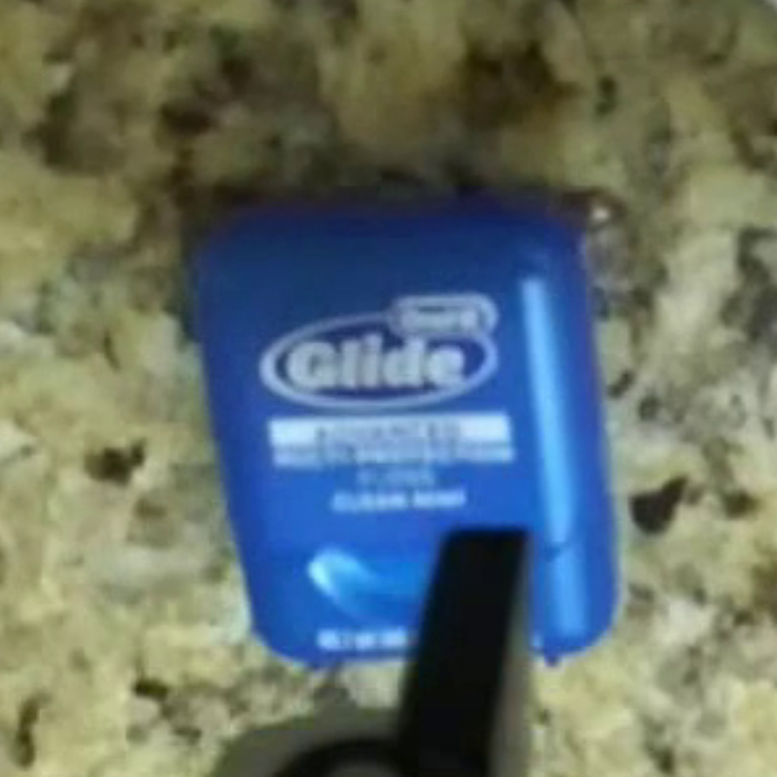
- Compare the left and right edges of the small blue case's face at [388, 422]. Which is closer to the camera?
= right
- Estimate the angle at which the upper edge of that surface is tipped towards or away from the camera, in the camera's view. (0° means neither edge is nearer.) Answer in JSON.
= {"direction": "towards", "degrees": 26}
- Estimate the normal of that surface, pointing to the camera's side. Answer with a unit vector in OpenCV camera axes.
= [-0.21, 0.42, -0.88]
